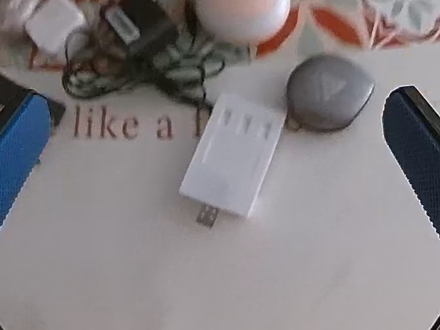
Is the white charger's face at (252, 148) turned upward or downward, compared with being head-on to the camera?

Up.

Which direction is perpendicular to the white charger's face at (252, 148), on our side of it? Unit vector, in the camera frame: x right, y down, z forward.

(-0.10, -0.11, -0.99)

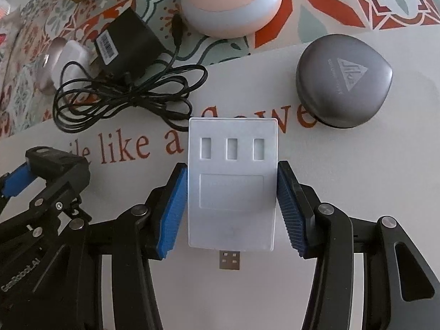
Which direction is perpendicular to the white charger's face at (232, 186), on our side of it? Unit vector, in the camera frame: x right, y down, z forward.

(-0.13, 0.05, -0.99)

